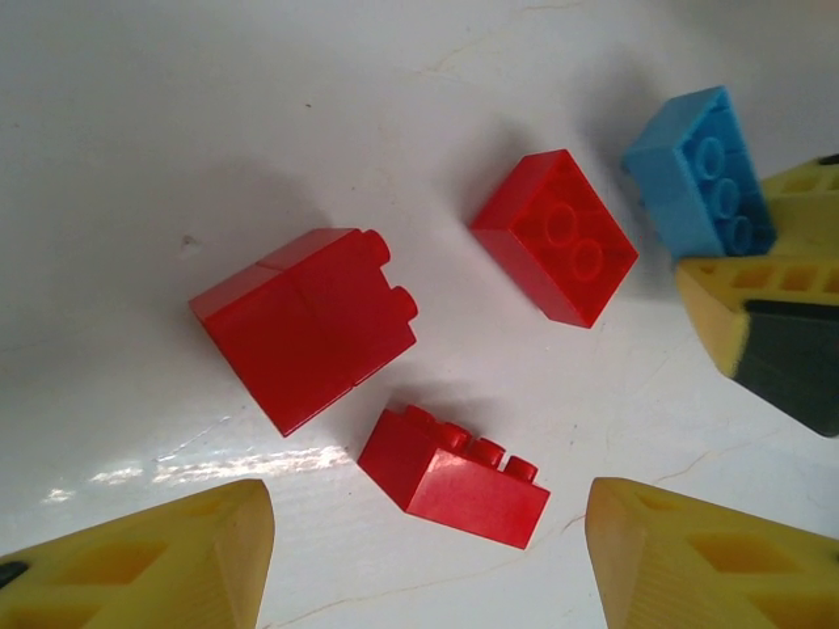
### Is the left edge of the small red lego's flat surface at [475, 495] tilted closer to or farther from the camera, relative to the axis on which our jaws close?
Closer to the camera

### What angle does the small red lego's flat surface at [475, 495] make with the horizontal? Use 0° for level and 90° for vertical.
0°

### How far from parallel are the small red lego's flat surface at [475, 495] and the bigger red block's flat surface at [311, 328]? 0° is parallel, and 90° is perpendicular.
1°

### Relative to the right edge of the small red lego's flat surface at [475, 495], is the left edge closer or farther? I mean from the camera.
Closer

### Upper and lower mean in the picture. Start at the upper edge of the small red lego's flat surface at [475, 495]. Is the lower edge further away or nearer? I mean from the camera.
Further away

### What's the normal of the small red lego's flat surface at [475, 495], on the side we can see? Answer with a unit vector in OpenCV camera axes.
(0.48, 0.15, -0.86)

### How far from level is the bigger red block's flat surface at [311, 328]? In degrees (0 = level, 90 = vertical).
1°

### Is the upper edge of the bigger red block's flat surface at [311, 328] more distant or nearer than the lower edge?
Nearer

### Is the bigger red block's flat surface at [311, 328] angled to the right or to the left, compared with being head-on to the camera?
To the right

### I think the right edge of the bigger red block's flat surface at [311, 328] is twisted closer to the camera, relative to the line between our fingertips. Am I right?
No

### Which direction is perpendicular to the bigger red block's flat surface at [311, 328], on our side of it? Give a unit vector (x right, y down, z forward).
(0.47, 0.13, -0.87)

